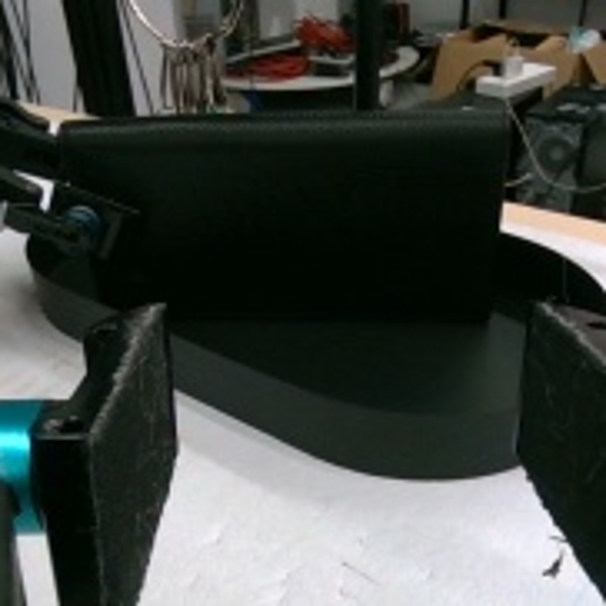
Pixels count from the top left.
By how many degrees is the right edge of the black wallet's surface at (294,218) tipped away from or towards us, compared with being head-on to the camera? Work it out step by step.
Normal (right, down, forward): (-0.12, 0.46, -0.88)
Result: 8 degrees towards us
